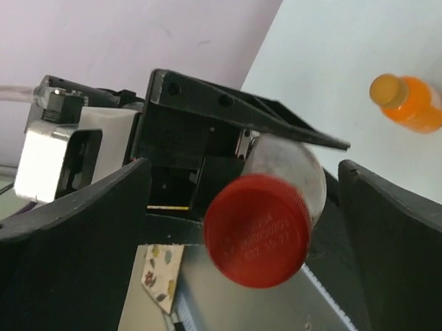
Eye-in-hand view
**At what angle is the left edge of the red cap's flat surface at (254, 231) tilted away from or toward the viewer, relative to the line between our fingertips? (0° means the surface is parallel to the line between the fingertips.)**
away by 13°

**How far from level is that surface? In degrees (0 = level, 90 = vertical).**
40°

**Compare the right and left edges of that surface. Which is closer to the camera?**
right

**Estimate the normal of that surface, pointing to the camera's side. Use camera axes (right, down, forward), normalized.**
(-0.31, 0.05, -0.95)

